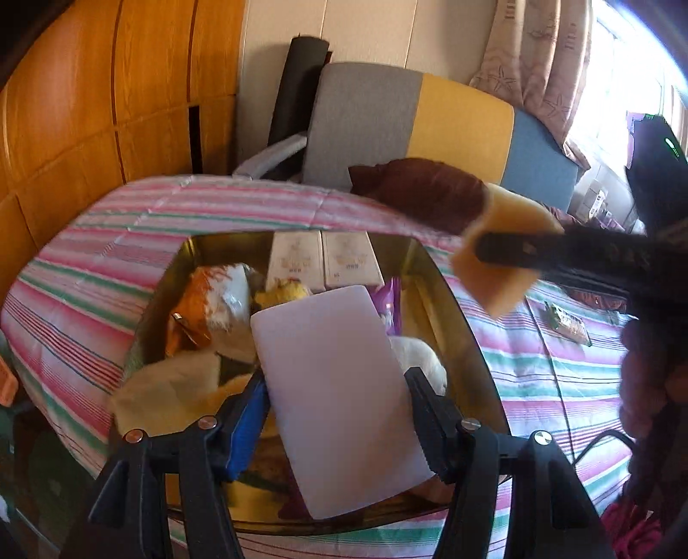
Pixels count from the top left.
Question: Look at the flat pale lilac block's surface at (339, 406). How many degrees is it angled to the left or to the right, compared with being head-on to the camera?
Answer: 3 degrees right

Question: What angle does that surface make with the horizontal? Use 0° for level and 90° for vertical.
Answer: 19 degrees

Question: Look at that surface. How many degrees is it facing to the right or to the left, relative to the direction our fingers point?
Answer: 2 degrees right

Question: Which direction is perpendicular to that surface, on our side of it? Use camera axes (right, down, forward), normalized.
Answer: [0.06, -0.48, -0.88]

